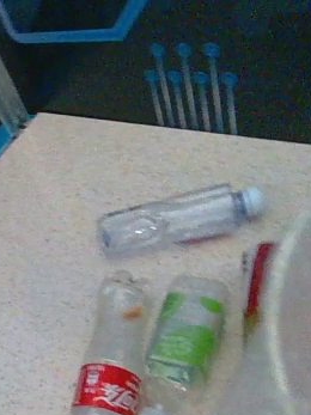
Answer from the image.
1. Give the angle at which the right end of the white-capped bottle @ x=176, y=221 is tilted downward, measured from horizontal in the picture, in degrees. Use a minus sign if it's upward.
-13
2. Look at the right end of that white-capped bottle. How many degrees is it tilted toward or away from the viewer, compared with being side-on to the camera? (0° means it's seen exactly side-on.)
Toward by 3 degrees.
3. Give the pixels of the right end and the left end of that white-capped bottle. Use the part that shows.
x=264, y=200 and x=99, y=239
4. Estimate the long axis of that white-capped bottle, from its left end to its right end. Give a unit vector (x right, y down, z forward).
[0.97, -0.23, -0.09]
